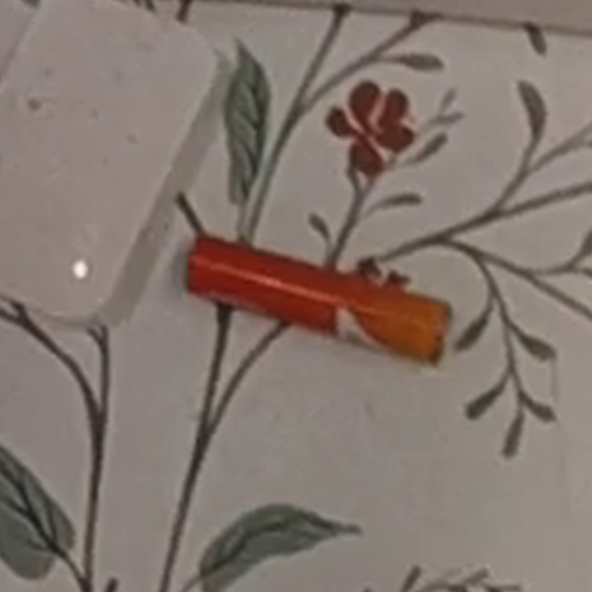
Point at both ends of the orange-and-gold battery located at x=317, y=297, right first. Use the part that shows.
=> x=446, y=334 and x=189, y=261
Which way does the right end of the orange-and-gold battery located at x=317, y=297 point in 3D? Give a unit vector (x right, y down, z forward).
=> (0.95, 0.27, -0.18)
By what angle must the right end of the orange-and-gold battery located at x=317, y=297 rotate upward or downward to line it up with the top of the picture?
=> Turn it 16° up.
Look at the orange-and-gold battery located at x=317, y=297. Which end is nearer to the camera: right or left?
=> Right.
